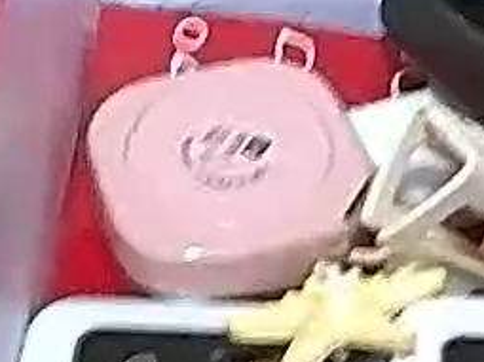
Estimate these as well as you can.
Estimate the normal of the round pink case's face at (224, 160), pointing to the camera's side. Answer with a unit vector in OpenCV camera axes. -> (-0.04, -0.70, -0.71)
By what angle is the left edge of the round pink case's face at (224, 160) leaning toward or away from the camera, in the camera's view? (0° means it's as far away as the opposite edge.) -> 4° away.
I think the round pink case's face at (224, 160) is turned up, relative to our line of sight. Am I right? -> Yes.
